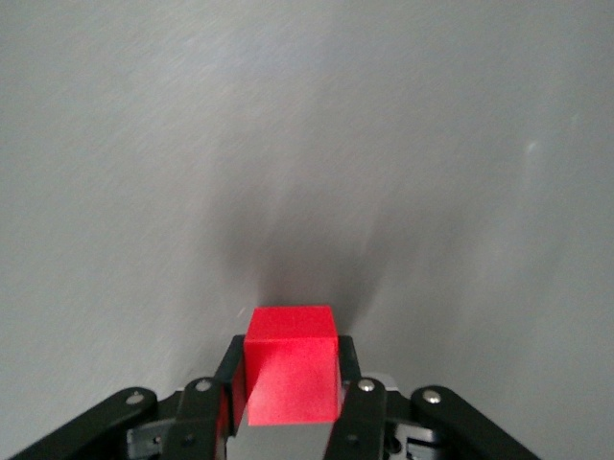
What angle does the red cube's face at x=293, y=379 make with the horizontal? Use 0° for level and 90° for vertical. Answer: 6°
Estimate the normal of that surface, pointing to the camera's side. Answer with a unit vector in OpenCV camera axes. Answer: [0.03, 0.04, -1.00]
